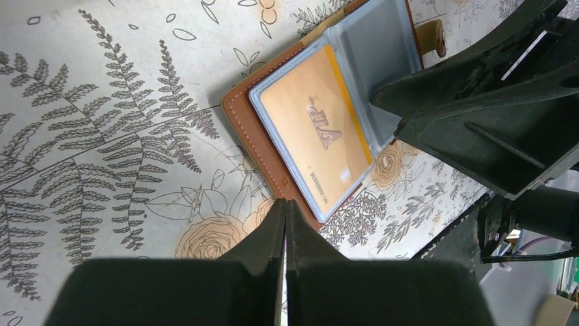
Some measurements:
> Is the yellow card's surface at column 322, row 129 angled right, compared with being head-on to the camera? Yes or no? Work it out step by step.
Normal (right, down, forward): [0.60, 0.15, -0.79]
Result: yes
